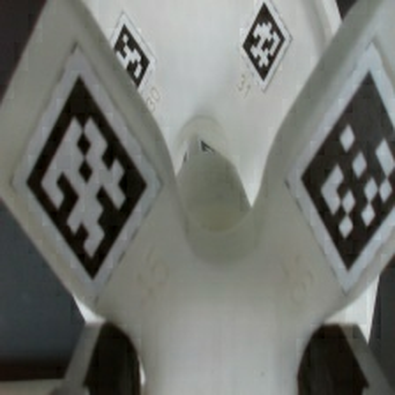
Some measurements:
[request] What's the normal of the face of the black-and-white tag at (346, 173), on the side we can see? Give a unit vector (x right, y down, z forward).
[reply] x=0.00, y=0.37, z=-0.93
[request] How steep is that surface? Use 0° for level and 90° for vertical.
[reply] 3 degrees
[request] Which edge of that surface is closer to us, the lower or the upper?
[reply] upper
